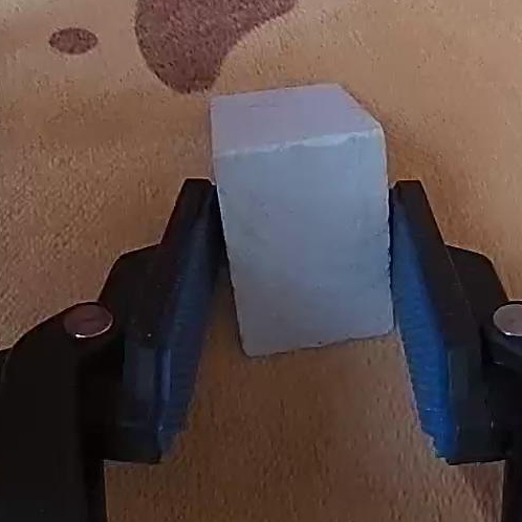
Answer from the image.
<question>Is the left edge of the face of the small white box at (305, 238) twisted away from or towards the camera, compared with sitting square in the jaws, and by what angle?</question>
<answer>7° towards.</answer>
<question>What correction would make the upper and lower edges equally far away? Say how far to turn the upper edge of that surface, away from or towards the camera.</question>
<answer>Turn it 22° away from the camera.</answer>
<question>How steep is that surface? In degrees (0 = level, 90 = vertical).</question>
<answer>43°.</answer>
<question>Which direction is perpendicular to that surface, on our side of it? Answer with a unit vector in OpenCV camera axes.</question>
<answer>(0.05, 0.40, -0.92)</answer>
